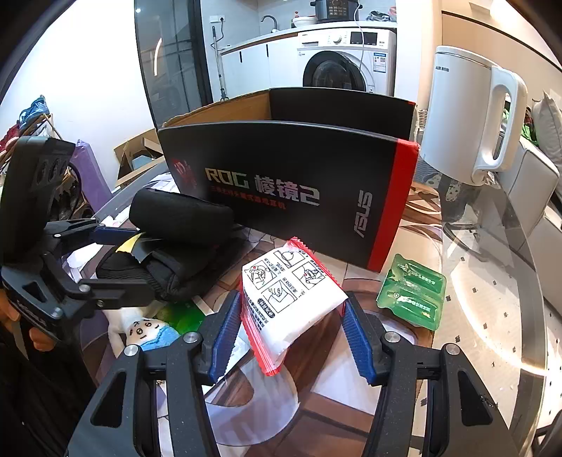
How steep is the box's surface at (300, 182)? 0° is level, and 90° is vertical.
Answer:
90 deg
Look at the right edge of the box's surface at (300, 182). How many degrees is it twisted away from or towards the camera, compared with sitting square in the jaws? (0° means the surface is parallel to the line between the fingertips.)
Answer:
29 deg towards
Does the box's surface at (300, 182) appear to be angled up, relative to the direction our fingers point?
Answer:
no
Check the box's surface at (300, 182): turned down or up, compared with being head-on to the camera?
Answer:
down
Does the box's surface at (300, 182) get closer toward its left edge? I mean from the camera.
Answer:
no
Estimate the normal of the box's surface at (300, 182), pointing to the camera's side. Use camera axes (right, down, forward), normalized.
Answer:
[-0.51, 0.63, -0.59]
